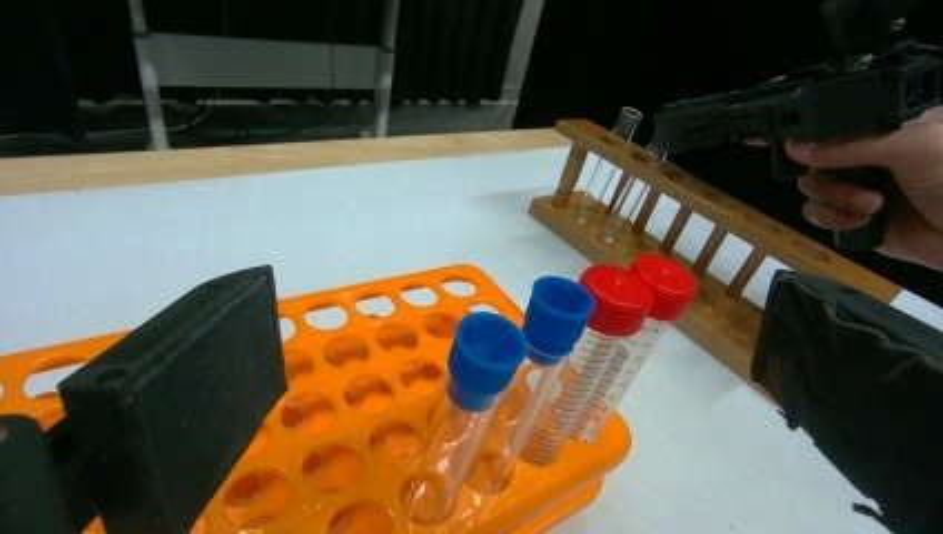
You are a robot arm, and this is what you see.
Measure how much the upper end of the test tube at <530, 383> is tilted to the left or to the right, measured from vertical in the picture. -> right by 23 deg
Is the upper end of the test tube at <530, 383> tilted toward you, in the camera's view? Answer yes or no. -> yes
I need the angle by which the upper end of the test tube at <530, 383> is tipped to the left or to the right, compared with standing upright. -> 0 deg
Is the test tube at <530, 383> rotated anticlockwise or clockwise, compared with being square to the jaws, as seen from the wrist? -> clockwise
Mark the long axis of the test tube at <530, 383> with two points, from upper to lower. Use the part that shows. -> <572, 280> and <484, 494>
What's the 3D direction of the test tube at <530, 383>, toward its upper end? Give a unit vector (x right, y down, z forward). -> (0.23, -0.83, -0.51)
